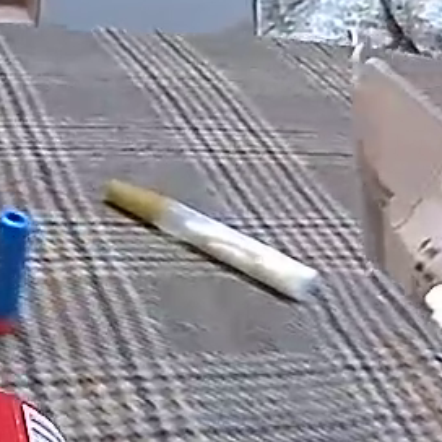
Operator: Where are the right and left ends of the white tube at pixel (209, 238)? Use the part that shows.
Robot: (315, 293) and (101, 186)
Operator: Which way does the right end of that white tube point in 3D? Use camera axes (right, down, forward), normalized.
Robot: [0.80, 0.39, -0.45]
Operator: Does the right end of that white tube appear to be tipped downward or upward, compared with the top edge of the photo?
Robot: down
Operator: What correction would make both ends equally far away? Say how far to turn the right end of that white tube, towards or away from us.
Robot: turn it away from us by 27 degrees
